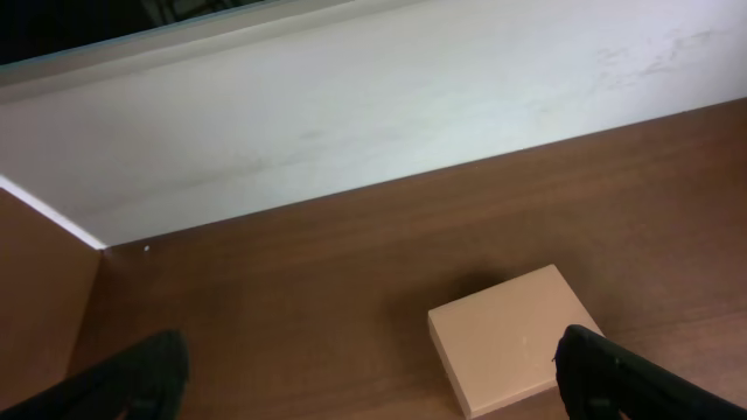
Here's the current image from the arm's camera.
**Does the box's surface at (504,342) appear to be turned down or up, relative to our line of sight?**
Up.

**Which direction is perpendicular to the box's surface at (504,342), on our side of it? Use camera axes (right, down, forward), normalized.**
x=-0.15, y=-0.58, z=-0.80

